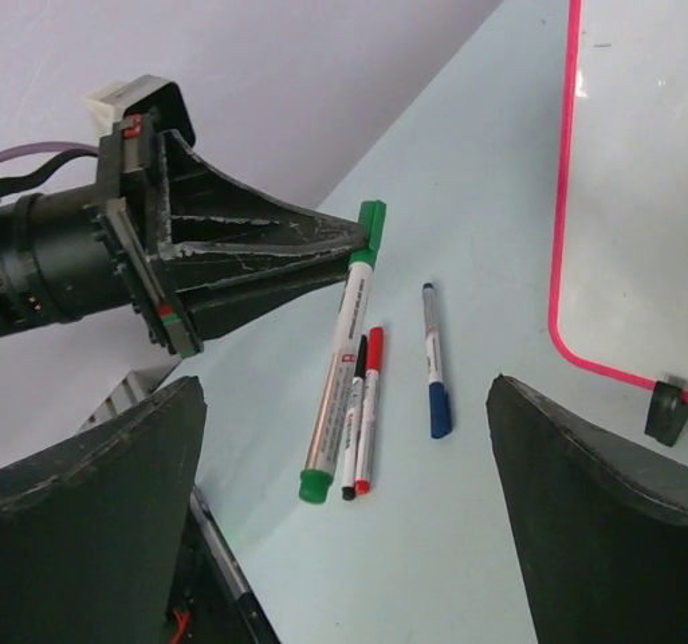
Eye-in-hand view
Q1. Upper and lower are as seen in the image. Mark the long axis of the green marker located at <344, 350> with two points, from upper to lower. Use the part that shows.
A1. <376, 200> and <312, 503>

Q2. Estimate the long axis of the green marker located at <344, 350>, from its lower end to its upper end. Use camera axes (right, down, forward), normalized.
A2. x=0.16, y=-0.75, z=0.64

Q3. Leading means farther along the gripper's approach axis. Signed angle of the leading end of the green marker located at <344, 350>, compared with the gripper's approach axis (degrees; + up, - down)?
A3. -1

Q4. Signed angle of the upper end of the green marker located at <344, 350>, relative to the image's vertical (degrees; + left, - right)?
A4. -12

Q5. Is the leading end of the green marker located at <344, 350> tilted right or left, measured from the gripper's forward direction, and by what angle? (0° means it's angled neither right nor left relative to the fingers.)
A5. right by 9°

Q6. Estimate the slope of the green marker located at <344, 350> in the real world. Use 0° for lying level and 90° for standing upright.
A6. 5°

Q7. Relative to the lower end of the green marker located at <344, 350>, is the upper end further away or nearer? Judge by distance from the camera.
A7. further away

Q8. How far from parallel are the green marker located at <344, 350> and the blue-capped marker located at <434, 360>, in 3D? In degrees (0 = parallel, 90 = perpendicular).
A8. 8°

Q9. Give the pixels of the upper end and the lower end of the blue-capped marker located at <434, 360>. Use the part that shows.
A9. <427, 283> and <442, 437>

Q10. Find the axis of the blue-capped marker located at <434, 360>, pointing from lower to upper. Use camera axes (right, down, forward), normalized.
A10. x=0.03, y=-0.74, z=0.67

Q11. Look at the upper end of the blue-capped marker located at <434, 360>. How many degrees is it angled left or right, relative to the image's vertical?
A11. left by 6°

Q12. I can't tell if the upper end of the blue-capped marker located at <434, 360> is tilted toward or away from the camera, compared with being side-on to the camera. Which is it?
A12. away

